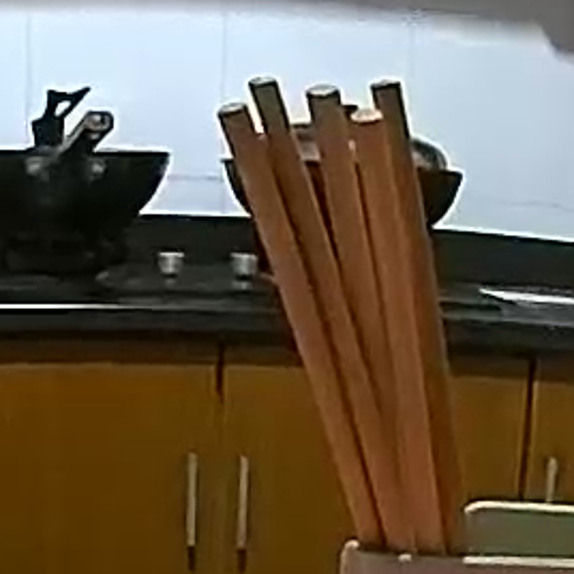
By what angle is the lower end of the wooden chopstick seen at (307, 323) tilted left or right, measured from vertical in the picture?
Right by 18 degrees.
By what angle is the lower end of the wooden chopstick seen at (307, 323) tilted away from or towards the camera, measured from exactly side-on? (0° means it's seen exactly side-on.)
Away from the camera by 23 degrees.
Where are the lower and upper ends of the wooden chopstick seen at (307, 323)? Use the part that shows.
(374, 546) and (233, 104)
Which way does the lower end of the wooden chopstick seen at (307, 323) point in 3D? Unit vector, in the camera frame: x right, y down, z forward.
(0.28, 0.89, 0.36)
